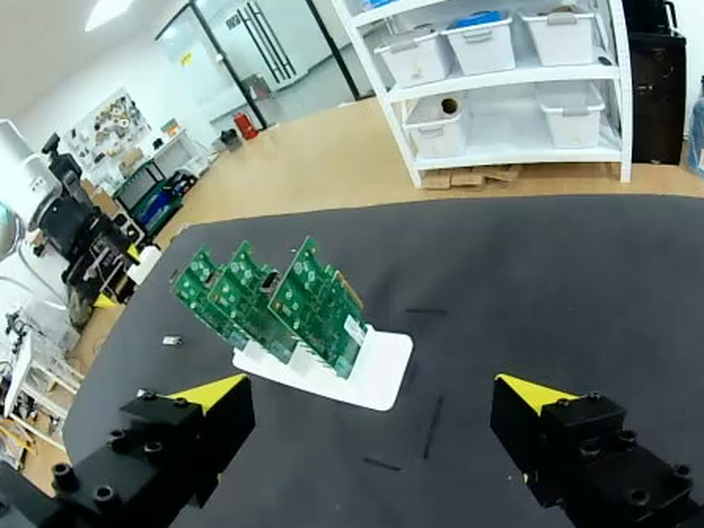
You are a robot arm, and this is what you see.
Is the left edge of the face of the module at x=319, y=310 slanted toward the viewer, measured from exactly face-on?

Yes

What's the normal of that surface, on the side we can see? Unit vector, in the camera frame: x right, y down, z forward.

(0.83, 0.04, -0.55)

